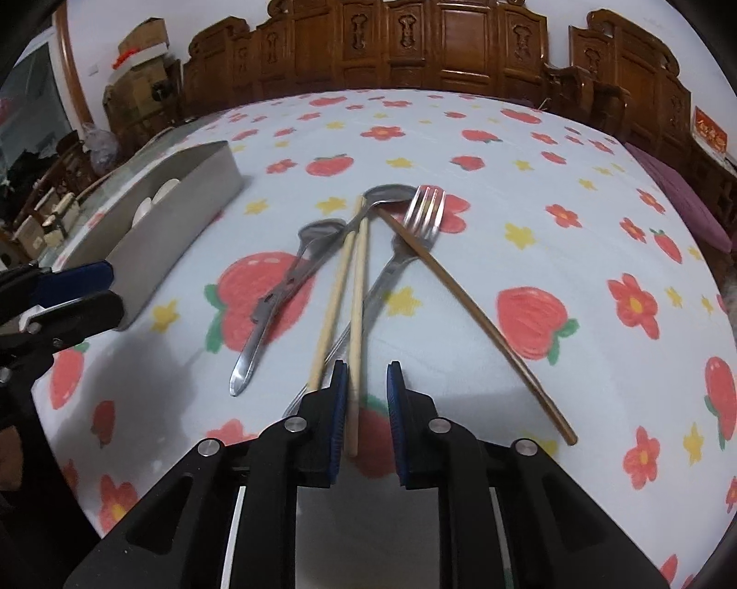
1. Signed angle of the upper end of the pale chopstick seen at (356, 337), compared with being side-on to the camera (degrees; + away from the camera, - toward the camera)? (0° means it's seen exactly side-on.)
36
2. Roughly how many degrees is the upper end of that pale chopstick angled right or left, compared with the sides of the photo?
3 deg right
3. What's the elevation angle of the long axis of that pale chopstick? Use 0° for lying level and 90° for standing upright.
0 deg
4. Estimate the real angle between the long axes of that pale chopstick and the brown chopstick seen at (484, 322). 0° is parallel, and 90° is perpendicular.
29 deg
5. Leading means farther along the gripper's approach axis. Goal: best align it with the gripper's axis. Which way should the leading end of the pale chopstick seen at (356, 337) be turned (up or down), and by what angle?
turn it 39 deg down
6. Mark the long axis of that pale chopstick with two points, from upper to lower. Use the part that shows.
(362, 218) and (351, 457)
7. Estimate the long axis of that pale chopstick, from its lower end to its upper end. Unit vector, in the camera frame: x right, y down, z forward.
[0.02, -0.79, 0.62]
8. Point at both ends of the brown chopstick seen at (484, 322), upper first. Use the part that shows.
(379, 208) and (575, 444)
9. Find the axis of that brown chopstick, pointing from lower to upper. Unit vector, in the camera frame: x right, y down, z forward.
[-0.47, -0.69, 0.55]
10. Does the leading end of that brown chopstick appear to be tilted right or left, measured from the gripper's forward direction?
left
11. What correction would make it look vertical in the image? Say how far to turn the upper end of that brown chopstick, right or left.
turn it 40 deg right
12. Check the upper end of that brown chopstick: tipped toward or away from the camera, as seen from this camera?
away from the camera
